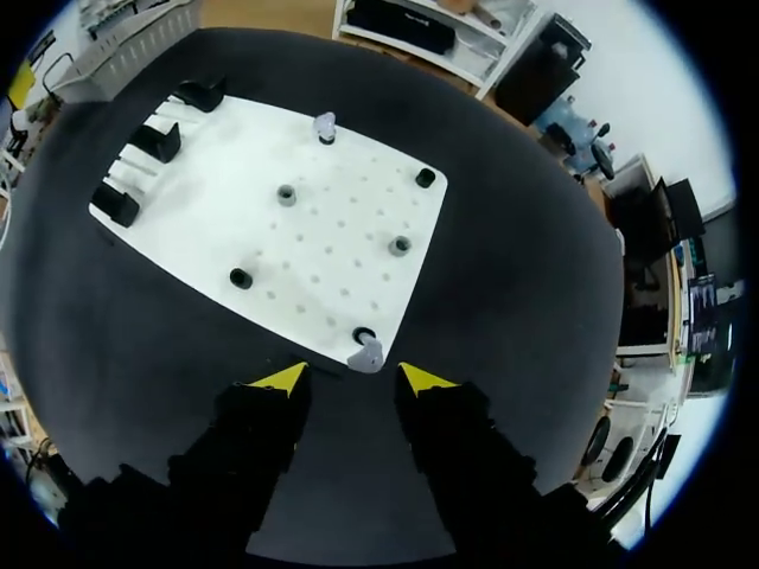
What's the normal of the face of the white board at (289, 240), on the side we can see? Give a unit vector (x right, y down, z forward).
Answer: [0.25, -0.15, -0.96]
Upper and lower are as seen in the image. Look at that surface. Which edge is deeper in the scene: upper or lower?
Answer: upper
